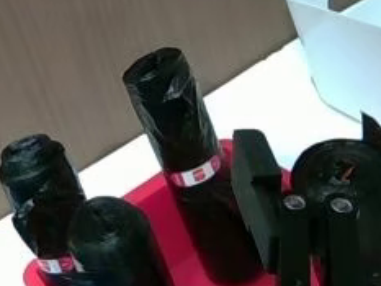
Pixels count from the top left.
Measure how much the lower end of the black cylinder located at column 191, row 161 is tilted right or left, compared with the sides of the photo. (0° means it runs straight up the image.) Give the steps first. Ends: lower column 239, row 283; upper column 149, row 53
Result: 21 degrees right.
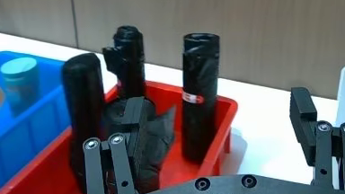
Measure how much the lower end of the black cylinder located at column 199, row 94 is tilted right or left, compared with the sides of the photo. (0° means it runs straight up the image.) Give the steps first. Ends: lower column 196, row 162; upper column 201, row 33
Result: 3 degrees left.
